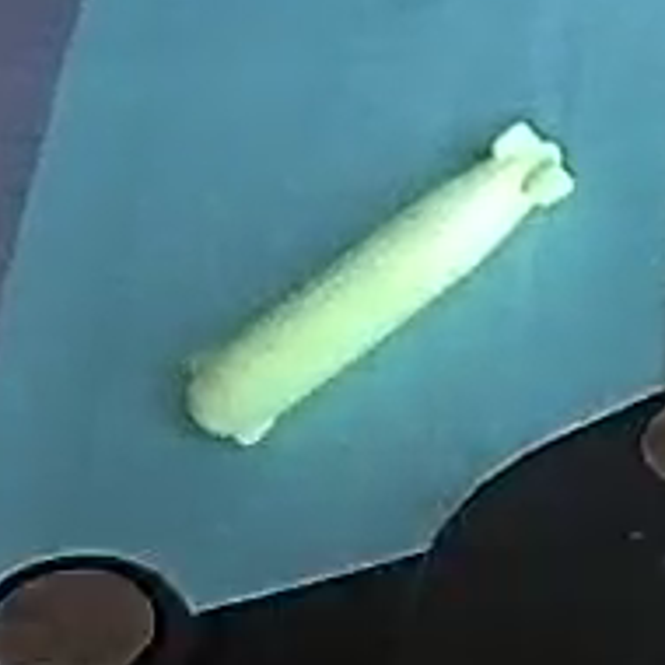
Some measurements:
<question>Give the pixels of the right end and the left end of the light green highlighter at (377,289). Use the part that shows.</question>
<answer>(560,151) and (195,425)</answer>
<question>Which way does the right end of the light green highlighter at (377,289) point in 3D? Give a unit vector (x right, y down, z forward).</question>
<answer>(0.79, -0.60, -0.13)</answer>
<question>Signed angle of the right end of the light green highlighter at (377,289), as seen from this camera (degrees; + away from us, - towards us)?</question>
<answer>-6</answer>
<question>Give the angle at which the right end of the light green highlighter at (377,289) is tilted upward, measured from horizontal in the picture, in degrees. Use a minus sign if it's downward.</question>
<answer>37</answer>
